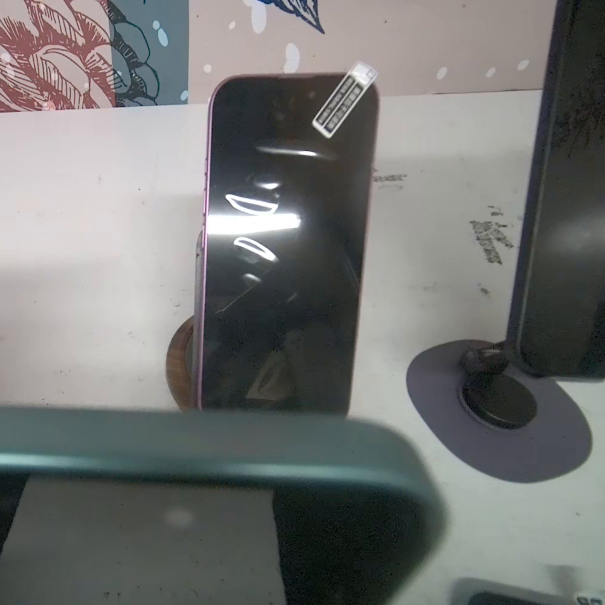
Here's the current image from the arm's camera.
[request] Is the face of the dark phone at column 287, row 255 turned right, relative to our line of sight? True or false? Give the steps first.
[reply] Normal (right, down, forward): x=0.32, y=0.05, z=-0.95
Result: True.
